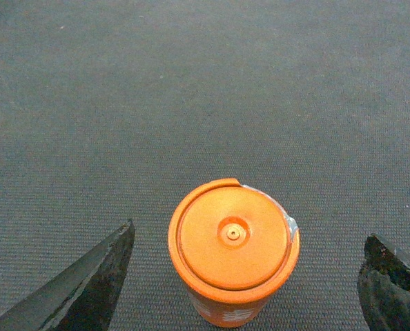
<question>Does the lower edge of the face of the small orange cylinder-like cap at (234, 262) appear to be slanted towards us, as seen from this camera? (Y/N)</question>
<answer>Y</answer>
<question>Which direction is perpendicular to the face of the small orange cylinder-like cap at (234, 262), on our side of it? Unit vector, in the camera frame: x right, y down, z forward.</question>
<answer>[-0.02, -0.58, -0.82]</answer>
